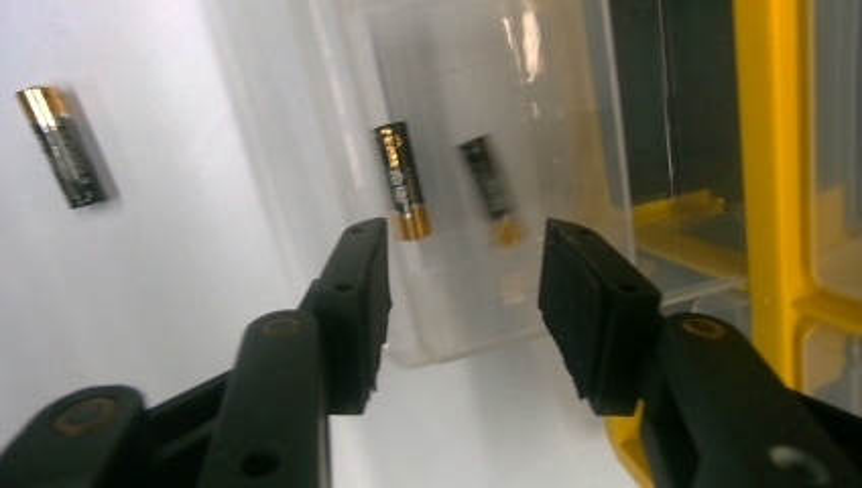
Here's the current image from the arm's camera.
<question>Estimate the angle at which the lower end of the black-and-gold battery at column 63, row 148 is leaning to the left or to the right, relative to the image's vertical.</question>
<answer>right by 24°</answer>
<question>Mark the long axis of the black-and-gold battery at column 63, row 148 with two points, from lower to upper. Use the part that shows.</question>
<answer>column 88, row 204 and column 36, row 86</answer>
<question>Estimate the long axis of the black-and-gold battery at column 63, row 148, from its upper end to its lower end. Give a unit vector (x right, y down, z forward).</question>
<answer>x=0.24, y=0.94, z=0.23</answer>
